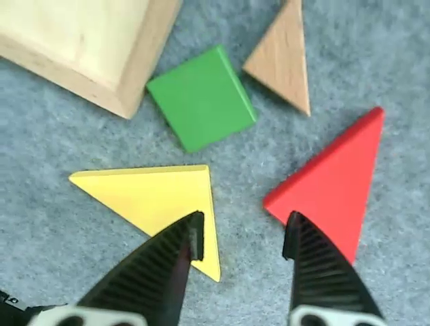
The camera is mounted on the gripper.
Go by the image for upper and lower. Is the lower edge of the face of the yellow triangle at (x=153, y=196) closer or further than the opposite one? further
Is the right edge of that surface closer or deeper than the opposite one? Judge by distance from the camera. closer
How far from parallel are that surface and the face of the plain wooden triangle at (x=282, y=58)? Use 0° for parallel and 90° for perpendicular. 2°
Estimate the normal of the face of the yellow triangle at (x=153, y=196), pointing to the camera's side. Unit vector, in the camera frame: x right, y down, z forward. x=-0.08, y=0.46, z=-0.88
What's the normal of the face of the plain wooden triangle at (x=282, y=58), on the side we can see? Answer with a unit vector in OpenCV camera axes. x=-0.09, y=0.44, z=-0.89
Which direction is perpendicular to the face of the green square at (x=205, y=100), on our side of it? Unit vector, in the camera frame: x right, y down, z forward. x=-0.10, y=0.44, z=-0.89
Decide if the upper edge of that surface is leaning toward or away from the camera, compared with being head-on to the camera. toward
